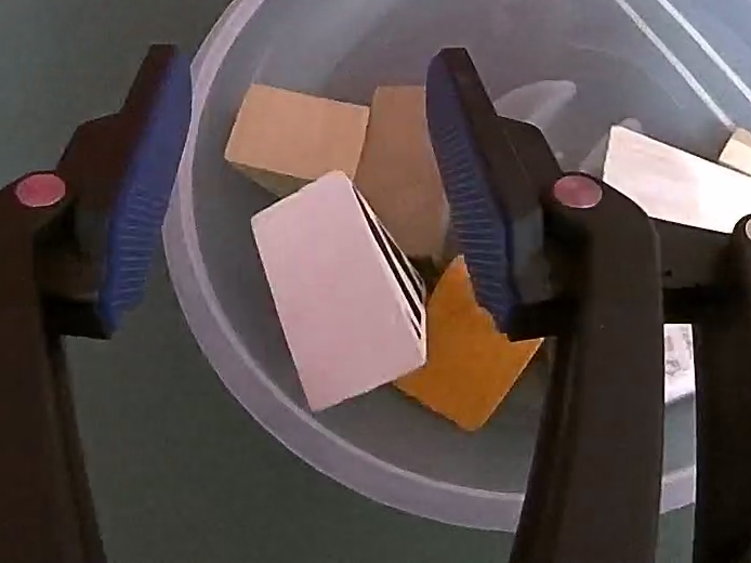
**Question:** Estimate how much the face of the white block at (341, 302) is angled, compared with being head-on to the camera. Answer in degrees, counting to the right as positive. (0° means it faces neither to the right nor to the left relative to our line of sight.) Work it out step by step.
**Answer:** Normal (right, down, forward): [-0.25, -0.40, -0.88]
Result: -18

